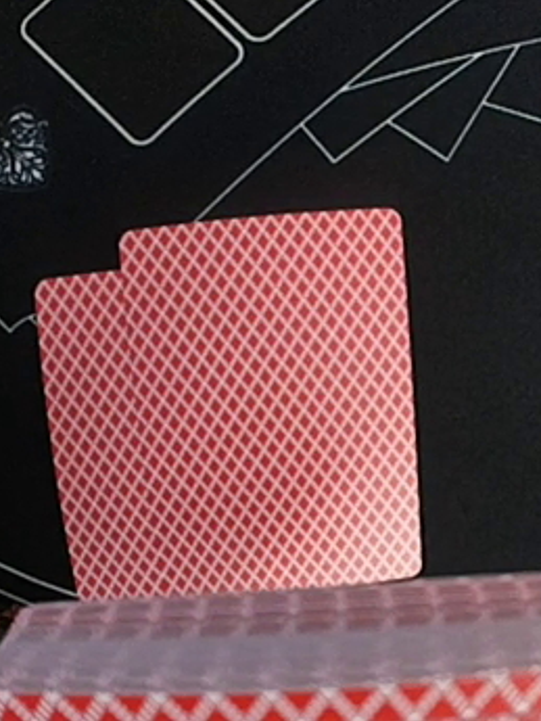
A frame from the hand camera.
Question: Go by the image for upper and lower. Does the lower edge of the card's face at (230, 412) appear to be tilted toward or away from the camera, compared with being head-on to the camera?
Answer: away

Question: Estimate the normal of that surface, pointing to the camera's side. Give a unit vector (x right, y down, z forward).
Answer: [0.02, 0.08, -1.00]

